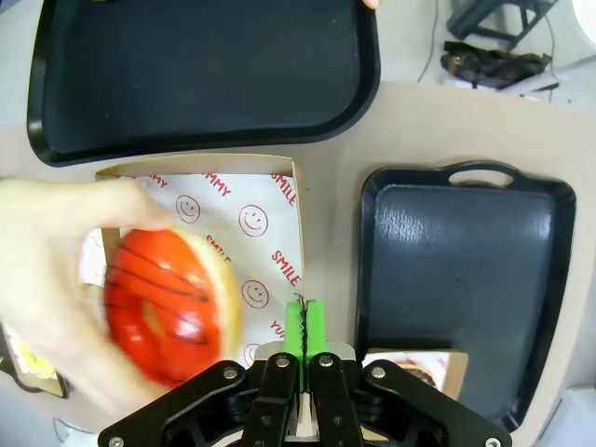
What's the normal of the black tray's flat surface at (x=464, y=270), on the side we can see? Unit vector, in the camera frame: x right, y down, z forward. (-0.08, 0.15, -0.99)
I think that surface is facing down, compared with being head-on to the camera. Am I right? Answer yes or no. Yes.
